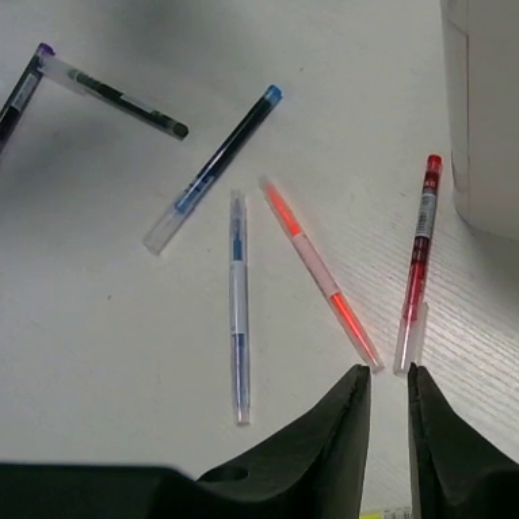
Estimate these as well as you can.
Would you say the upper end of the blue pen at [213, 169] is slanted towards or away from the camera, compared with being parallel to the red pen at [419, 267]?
towards

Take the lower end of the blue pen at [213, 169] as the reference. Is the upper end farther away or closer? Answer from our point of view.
farther away

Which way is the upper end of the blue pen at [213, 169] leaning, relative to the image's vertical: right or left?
right

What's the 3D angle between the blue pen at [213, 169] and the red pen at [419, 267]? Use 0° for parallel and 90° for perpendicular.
27°

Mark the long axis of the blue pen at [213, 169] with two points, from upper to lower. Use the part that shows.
[278, 88] and [149, 250]

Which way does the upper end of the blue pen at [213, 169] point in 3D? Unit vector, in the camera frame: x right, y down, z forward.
(0.60, -0.80, 0.07)

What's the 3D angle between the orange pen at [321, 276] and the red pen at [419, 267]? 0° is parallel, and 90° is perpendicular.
39°

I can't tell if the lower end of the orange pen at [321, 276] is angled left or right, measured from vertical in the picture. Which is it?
right

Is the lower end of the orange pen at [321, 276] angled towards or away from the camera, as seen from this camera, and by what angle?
towards by 28°

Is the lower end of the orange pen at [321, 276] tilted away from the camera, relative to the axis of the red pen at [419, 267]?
no

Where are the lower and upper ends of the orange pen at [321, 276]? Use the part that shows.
[378, 370] and [262, 178]

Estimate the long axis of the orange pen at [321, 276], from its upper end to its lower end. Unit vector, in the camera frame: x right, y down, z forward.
(0.41, 0.75, -0.52)

